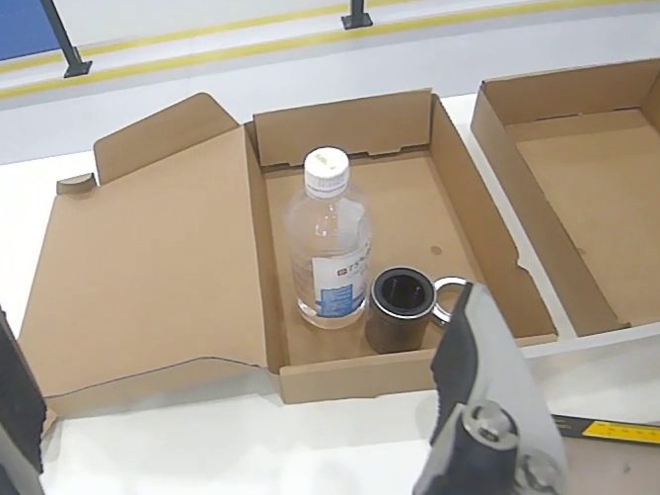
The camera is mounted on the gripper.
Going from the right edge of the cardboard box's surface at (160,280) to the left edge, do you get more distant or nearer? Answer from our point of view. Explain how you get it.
Normal (right, down, forward): x=-0.24, y=-0.58, z=-0.78
Result: More distant
